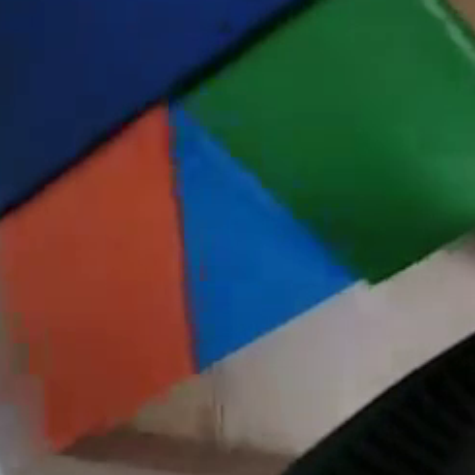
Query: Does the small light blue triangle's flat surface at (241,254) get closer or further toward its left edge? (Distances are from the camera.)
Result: further
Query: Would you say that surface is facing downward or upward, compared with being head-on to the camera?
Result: down
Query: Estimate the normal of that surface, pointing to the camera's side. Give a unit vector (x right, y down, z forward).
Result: x=-0.34, y=0.54, z=-0.77
